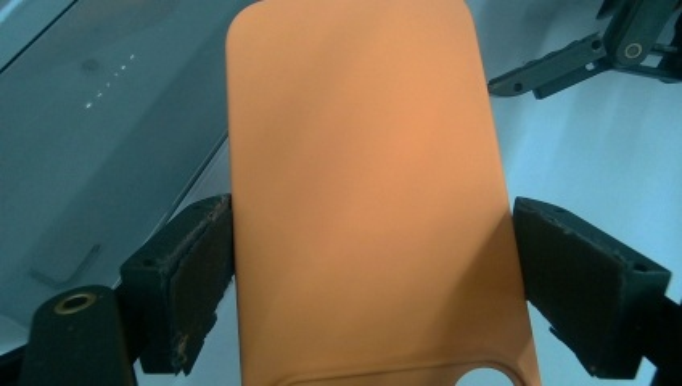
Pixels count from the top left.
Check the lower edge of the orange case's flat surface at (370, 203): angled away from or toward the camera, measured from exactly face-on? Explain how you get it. Normal (right, down, forward): x=-0.01, y=-0.19, z=-0.98
Result: toward
